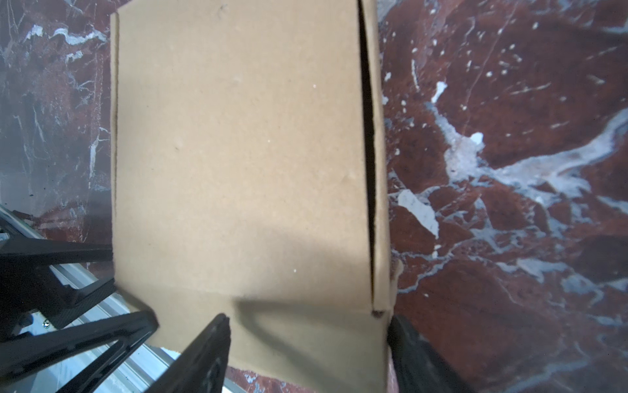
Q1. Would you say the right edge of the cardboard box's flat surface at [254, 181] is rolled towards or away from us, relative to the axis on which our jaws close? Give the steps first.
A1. Normal (right, down, forward): (-0.35, 0.01, -0.94)
Line between the fingertips: (1.00, 0.01, 0.03)
Result: towards

